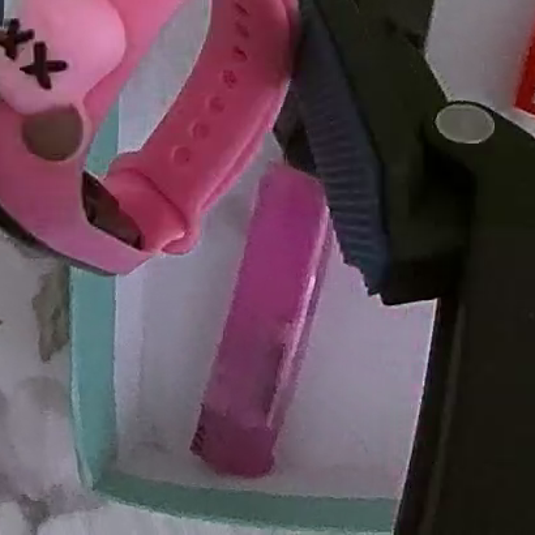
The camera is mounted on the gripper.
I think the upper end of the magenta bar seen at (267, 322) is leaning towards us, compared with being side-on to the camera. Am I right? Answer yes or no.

Yes

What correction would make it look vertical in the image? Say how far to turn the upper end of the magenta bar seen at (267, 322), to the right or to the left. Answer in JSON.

{"turn": "left", "degrees": 13}

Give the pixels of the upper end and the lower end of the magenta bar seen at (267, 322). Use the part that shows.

(301, 163) and (226, 475)

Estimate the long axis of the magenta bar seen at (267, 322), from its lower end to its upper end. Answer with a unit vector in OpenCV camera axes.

(0.18, -0.96, -0.21)

